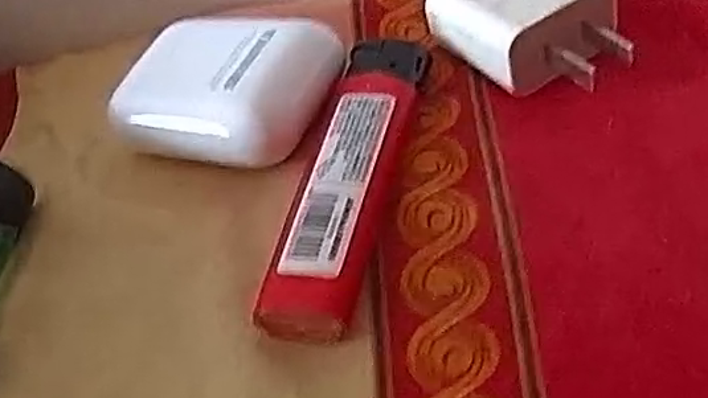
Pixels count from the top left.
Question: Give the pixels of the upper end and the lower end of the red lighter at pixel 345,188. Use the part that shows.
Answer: 396,37 and 297,343

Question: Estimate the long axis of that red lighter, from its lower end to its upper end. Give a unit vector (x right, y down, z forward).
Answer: (0.23, -0.78, 0.59)

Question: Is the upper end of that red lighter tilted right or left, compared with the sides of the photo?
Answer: right

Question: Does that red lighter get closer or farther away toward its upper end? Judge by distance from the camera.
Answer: farther away

